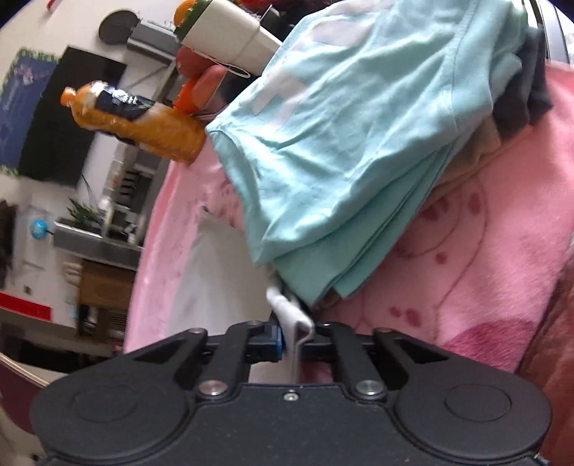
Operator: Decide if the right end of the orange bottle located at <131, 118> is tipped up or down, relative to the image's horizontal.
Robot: Down.
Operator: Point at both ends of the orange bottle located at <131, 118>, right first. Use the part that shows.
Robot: <200, 149> and <63, 91>
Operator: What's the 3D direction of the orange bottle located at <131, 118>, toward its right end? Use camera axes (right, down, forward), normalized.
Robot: x=0.74, y=0.31, z=0.60
